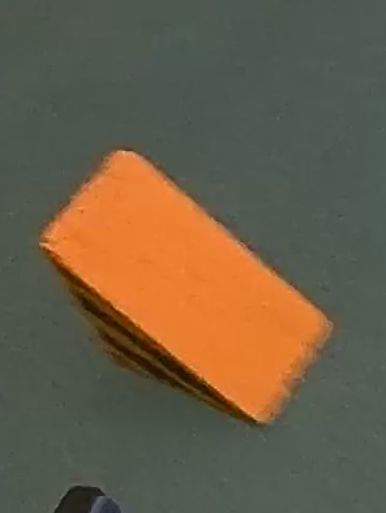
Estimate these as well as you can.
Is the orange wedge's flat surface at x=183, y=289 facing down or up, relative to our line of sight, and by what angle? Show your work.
Normal (right, down, forward): (0.45, -0.28, -0.85)
Result: Up by 16 degrees
